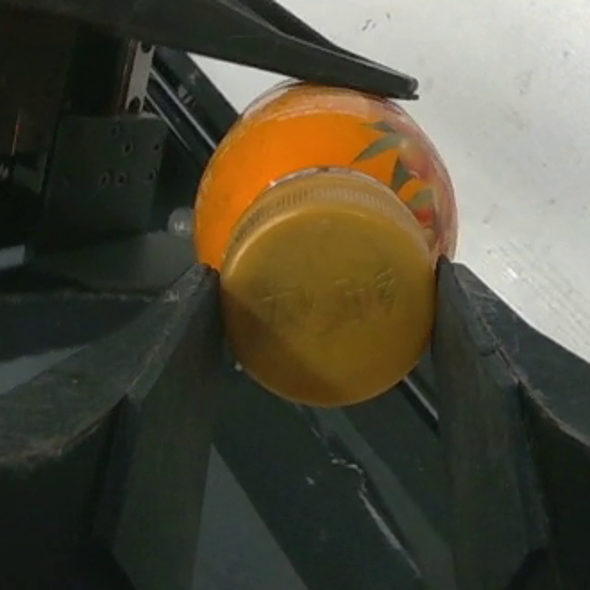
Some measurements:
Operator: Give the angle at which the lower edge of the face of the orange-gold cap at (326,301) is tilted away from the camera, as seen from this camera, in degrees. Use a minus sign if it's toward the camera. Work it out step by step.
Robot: Normal (right, down, forward): [-0.04, 0.28, -0.96]
Result: 17
